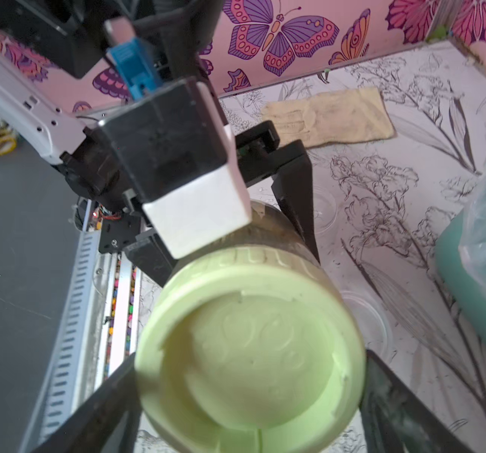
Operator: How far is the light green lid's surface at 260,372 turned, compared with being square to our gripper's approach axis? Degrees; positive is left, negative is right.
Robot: 2
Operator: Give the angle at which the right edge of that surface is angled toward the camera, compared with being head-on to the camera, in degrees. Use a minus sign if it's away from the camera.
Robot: 1
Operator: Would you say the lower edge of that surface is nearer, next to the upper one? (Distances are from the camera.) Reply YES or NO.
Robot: NO
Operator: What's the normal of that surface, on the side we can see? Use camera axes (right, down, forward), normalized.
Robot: (-0.07, 0.22, -0.97)
